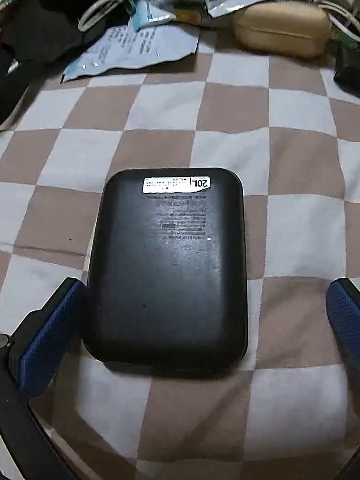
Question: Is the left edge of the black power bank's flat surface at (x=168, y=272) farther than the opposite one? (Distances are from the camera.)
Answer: Yes.

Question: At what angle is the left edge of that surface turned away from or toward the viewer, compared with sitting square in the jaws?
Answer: Away by 2 deg.

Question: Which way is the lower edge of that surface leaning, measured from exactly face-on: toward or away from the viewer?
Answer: Toward.

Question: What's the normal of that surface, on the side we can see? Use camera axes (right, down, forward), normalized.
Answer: (-0.12, -0.32, -0.94)

